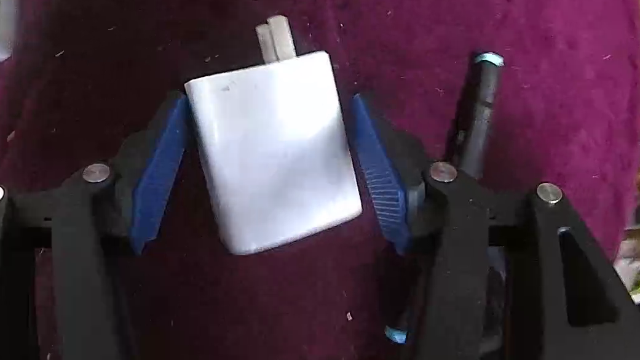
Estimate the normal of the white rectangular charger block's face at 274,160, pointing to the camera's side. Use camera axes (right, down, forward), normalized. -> (0.38, 0.19, -0.90)
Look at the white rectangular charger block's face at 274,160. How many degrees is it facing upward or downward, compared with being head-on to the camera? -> downward by 9 degrees
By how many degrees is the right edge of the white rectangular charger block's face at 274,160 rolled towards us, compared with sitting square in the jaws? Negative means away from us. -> -14
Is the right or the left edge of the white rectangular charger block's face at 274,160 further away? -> the right edge
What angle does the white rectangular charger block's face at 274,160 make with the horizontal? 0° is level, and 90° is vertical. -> 5 degrees
